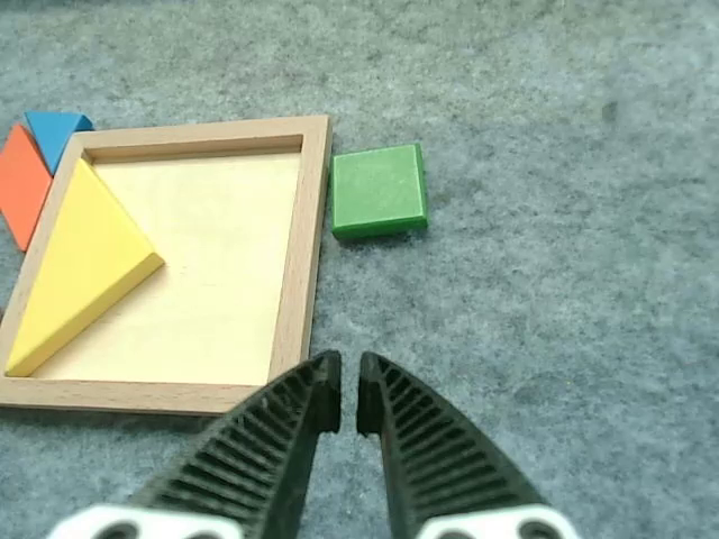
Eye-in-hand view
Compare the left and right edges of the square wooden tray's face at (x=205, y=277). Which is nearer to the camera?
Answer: Right
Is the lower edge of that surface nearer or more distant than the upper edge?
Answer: Nearer
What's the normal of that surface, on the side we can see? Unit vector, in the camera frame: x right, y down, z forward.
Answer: (-0.19, -0.42, -0.89)
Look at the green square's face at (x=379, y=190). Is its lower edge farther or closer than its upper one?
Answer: Closer
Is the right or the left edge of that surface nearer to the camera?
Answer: Right
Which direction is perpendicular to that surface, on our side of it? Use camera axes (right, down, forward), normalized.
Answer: (-0.21, -0.41, -0.89)
